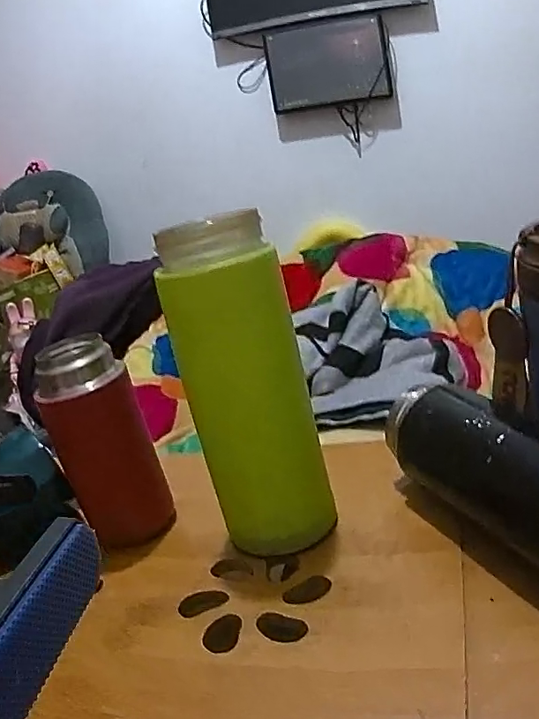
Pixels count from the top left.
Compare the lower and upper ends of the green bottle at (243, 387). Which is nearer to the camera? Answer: Upper
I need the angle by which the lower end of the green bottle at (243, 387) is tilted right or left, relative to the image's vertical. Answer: Right by 12 degrees
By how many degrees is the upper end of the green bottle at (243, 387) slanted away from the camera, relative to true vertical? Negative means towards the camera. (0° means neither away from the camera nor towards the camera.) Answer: 1
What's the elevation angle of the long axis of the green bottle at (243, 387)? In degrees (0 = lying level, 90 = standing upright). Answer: 88 degrees
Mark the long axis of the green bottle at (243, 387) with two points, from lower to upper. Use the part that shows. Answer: (282, 557) and (208, 217)
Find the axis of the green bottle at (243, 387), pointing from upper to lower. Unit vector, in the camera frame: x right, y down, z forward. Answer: [0.18, 0.93, 0.32]
